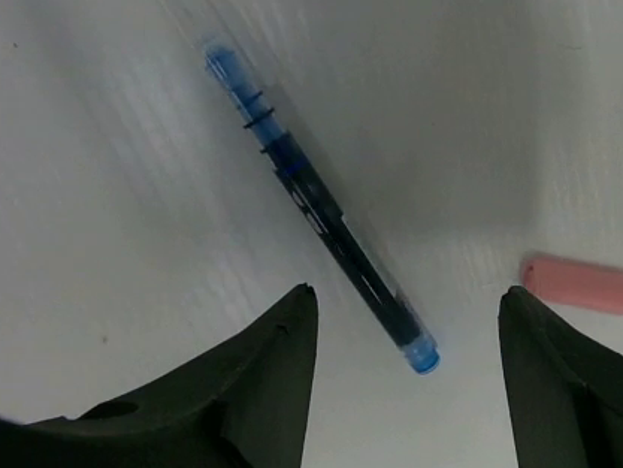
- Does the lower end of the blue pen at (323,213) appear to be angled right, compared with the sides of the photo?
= yep
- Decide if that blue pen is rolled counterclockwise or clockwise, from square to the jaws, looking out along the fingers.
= counterclockwise
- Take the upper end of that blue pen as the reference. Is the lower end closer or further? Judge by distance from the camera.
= further
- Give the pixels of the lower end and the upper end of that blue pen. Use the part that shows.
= (430,372) and (210,45)
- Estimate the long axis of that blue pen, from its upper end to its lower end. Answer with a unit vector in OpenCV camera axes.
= [0.54, 0.80, 0.26]
